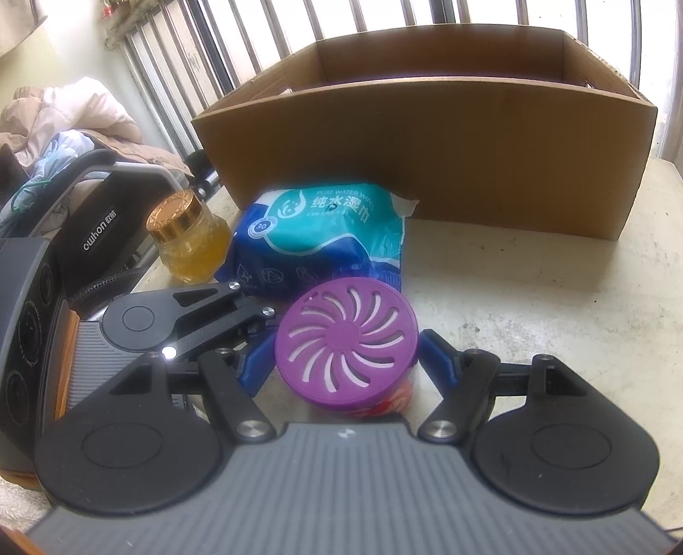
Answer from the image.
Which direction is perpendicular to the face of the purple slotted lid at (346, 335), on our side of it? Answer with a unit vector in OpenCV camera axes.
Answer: (-0.18, -0.65, -0.74)
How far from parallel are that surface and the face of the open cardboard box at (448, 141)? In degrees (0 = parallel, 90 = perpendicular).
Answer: 87 degrees.
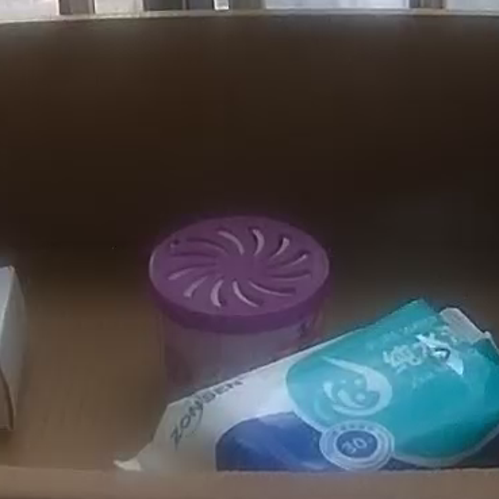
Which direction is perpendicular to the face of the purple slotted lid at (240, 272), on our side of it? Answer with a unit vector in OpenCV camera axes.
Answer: (-0.01, -0.86, -0.52)
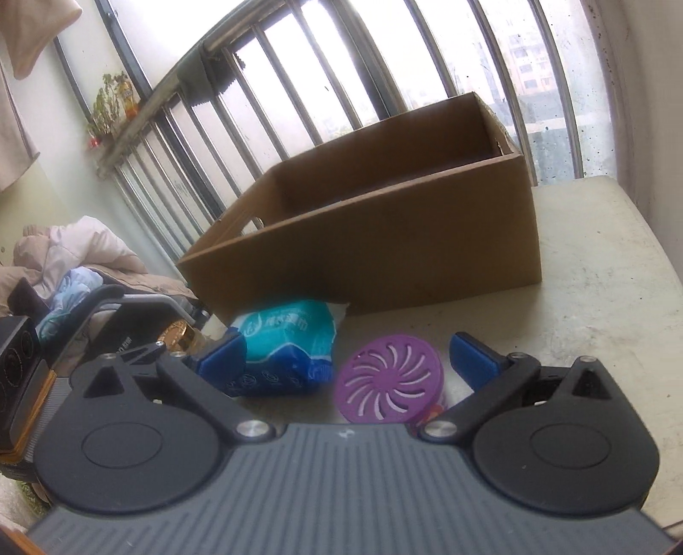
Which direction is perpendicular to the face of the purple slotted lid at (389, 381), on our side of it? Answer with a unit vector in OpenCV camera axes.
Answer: (-0.44, -0.73, -0.53)
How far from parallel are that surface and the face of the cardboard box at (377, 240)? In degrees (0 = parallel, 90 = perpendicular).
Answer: 89 degrees.
